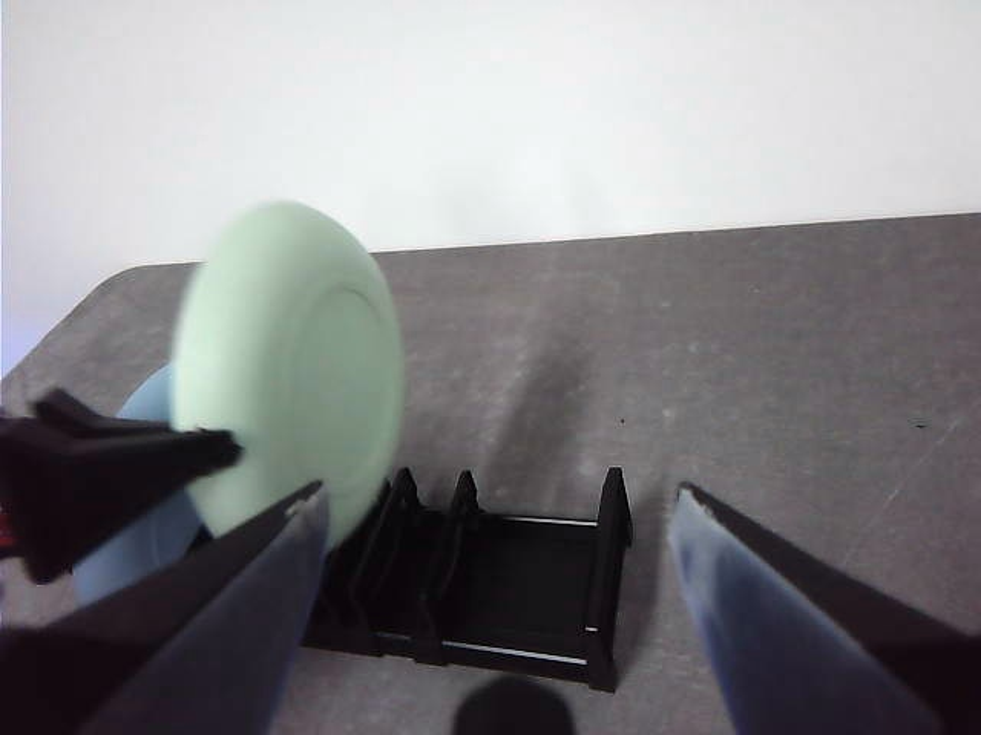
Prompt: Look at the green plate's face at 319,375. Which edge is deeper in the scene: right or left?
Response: right

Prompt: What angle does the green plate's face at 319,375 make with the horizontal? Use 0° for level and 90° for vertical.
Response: 90 degrees

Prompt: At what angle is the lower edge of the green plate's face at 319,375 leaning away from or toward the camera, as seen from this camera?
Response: 5 degrees away

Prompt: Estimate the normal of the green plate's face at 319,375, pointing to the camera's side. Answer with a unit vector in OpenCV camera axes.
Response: (0.92, 0.04, -0.38)

